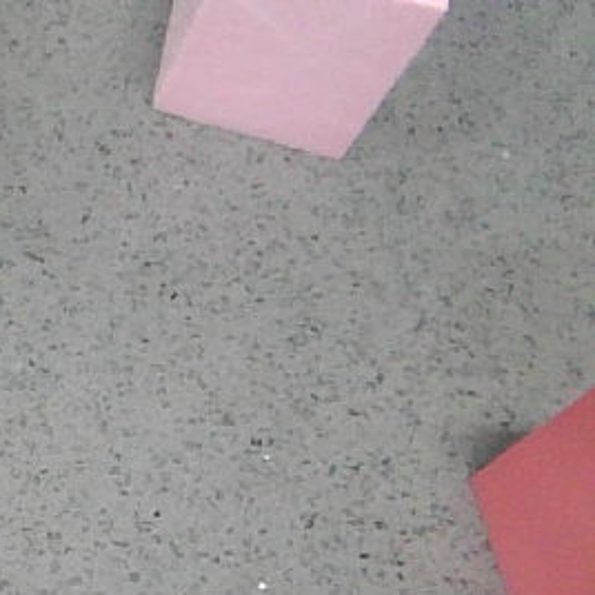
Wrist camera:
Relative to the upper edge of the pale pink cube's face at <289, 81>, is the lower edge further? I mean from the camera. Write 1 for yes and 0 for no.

1

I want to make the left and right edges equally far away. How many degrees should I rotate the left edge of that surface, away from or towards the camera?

turn it 4° towards the camera

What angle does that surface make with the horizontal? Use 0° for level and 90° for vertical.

89°

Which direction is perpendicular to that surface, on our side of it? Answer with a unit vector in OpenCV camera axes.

[-0.07, 0.78, -0.63]

